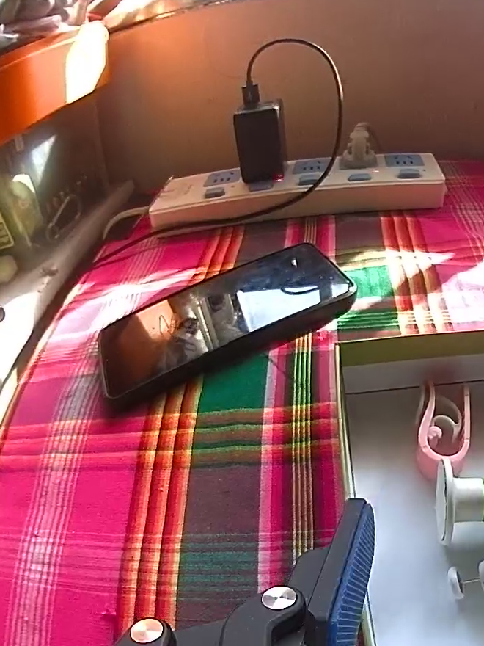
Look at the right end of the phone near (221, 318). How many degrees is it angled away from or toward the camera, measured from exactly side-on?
5° away.

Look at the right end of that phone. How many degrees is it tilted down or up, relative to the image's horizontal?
24° up.

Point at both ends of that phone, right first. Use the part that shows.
(349, 267) and (98, 379)

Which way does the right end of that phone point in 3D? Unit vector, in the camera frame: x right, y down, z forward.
x=0.92, y=-0.38, z=0.12

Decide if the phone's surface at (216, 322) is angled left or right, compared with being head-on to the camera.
Left.

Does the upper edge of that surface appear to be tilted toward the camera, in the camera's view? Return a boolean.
False

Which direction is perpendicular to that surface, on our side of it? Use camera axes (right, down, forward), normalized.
x=-0.23, y=-0.75, z=-0.62

